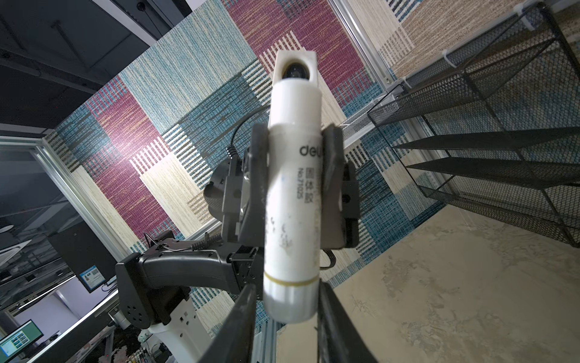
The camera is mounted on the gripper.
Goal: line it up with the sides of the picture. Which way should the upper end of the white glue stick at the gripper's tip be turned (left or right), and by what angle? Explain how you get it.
Ends: upper (x=295, y=50); lower (x=291, y=323)
Result: Turn it 1 deg left.
